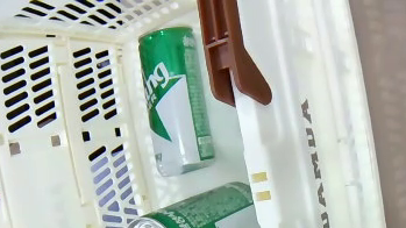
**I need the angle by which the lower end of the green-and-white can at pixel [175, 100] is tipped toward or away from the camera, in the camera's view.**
6° toward.

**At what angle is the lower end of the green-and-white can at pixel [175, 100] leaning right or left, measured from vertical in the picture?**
10° right.

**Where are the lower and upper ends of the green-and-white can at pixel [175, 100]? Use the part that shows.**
[189, 172] and [164, 29]

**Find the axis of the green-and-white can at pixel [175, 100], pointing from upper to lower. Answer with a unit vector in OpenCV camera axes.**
(0.19, 0.98, -0.06)

